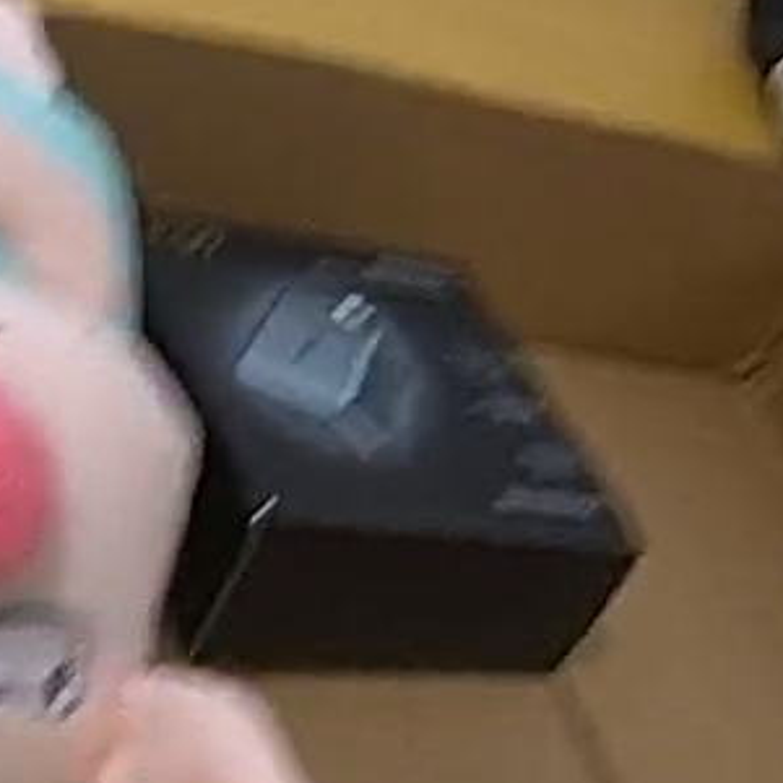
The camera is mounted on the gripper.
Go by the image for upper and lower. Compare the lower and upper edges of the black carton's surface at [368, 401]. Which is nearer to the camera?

lower

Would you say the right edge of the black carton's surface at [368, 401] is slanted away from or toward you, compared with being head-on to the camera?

away

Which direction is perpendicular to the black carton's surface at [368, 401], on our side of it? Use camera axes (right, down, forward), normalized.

x=0.45, y=-0.74, z=-0.50

